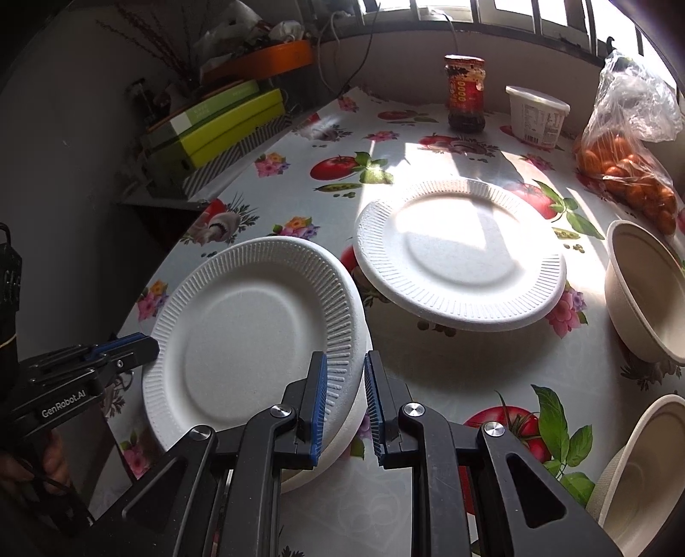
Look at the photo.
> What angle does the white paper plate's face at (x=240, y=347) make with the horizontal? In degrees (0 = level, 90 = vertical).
5°.
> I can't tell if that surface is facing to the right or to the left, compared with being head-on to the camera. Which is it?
To the left.
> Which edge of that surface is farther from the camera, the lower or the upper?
The upper edge.
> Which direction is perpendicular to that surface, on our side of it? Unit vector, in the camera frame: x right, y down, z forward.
(-0.24, -0.56, -0.79)
